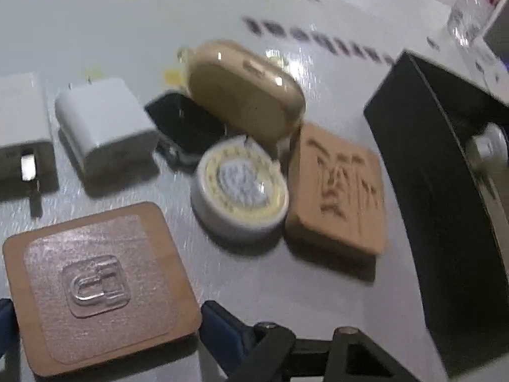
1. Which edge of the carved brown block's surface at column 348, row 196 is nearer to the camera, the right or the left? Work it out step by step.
Normal (right, down, forward): [0.38, -0.50, -0.78]
Result: The left edge.
